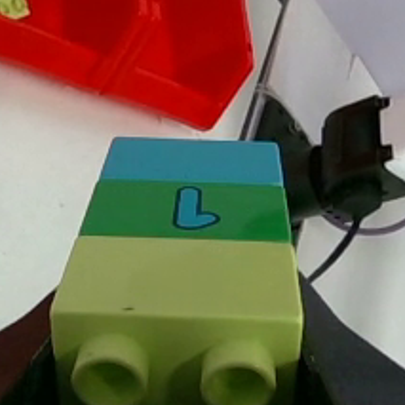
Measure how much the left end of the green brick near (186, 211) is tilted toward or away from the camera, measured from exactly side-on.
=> 6 deg away from the camera
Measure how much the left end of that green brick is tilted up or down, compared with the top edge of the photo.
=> 2 deg up
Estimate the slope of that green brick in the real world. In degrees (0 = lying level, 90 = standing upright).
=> 53 deg
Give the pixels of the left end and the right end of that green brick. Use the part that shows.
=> (81, 206) and (290, 215)
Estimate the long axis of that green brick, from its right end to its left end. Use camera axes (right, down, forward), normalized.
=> x=-1.00, y=-0.04, z=0.08
